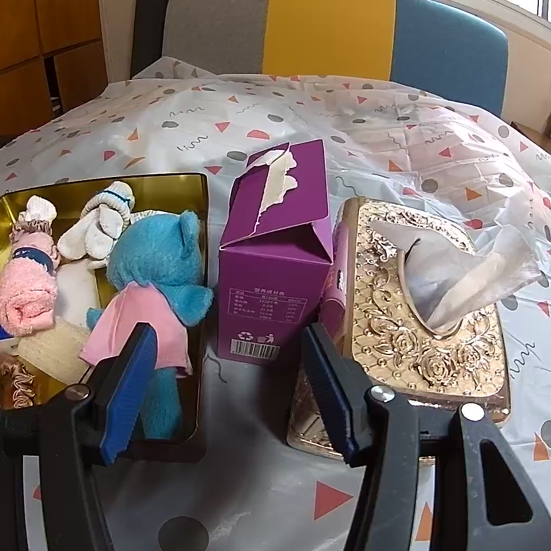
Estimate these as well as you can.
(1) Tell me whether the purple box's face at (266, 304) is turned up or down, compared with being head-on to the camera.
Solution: down
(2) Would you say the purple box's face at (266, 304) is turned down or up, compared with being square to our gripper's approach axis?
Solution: down
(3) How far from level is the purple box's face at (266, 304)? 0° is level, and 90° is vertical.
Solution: 89 degrees
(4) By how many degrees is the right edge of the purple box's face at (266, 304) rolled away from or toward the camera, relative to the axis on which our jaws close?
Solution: 9 degrees toward
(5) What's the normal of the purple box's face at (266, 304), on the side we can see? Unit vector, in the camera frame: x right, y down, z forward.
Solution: [-0.06, 0.71, -0.70]
